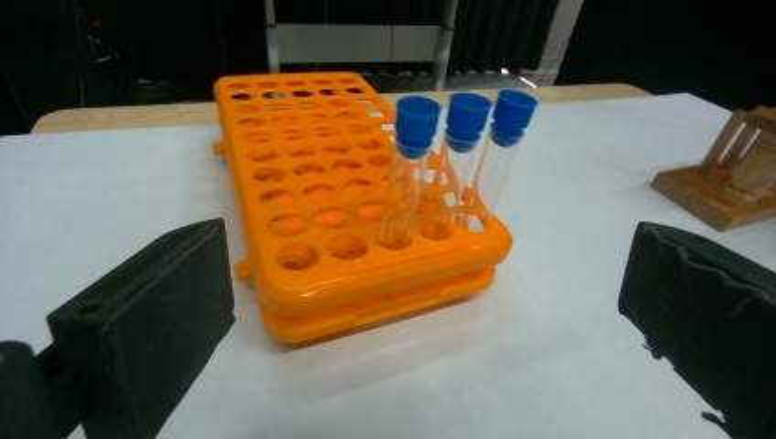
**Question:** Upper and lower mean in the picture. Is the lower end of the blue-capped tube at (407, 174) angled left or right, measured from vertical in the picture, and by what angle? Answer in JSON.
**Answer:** {"direction": "left", "degrees": 11}

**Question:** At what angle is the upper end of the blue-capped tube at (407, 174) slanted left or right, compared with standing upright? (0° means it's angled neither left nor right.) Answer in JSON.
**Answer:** {"direction": "right", "degrees": 2}

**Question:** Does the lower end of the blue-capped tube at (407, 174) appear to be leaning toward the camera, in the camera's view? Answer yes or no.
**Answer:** no

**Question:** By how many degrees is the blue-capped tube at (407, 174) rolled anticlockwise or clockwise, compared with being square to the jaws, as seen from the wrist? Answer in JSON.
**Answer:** {"direction": "clockwise", "degrees": 8}

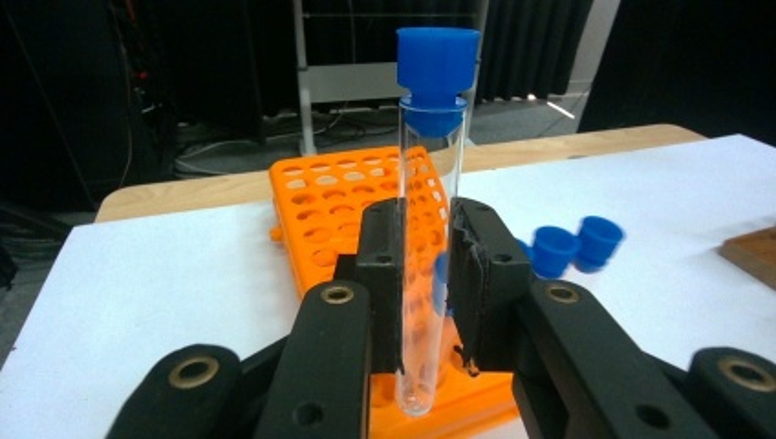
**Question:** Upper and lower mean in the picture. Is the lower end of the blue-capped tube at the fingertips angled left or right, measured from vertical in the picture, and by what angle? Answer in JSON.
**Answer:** {"direction": "left", "degrees": 3}

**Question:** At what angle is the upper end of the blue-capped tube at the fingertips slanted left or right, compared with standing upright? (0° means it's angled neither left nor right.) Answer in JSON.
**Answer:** {"direction": "left", "degrees": 4}

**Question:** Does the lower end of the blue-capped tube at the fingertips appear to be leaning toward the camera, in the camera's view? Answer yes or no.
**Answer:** no

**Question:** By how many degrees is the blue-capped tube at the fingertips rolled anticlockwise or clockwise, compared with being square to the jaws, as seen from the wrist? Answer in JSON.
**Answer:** {"direction": "none", "degrees": 0}

